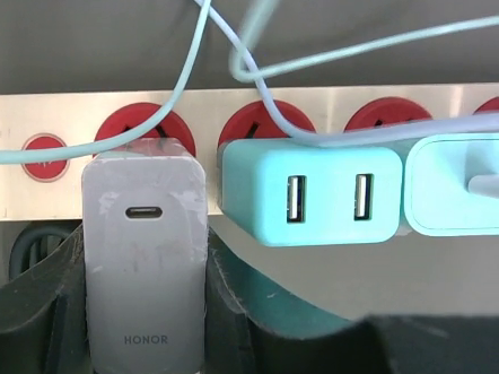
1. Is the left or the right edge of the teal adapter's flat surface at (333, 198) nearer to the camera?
Left.
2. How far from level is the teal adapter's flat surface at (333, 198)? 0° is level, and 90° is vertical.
6°.
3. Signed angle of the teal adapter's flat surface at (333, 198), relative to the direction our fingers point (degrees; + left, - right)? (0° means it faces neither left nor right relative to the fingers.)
0
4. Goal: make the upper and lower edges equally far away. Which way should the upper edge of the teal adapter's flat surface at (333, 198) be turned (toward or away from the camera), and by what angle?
Turn it away from the camera by 12°.
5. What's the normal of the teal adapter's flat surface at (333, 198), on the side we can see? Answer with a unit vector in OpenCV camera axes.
x=0.21, y=0.17, z=-0.96
